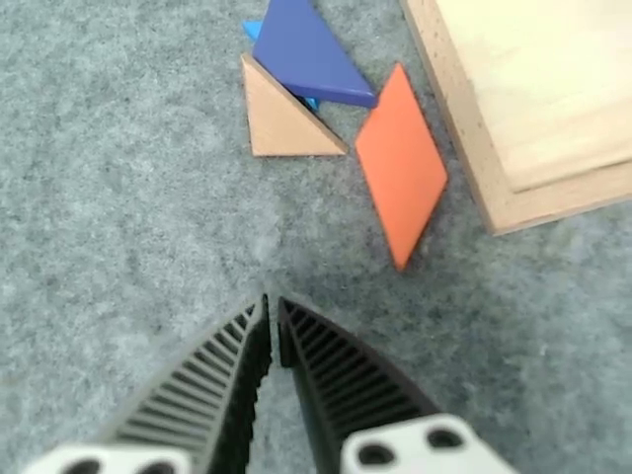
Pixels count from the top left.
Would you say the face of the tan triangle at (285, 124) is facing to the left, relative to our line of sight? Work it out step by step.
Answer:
Normal (right, down, forward): (-0.09, 0.18, -0.98)
Result: Yes
